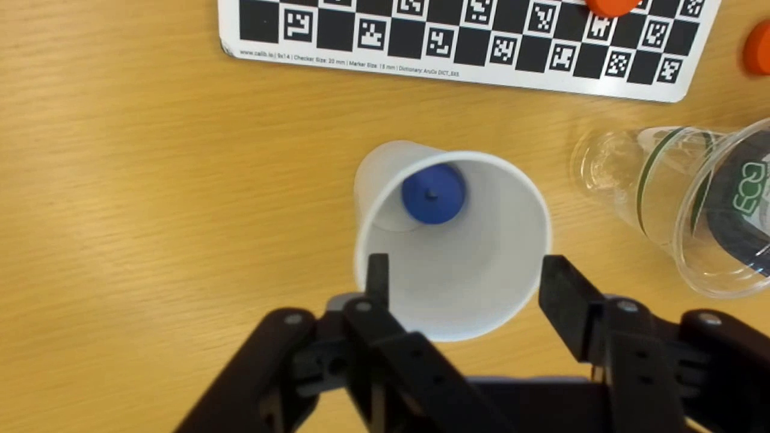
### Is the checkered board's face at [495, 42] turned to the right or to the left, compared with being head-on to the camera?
To the right.

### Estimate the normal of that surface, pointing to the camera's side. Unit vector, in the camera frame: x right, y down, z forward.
x=0.20, y=0.40, z=-0.89

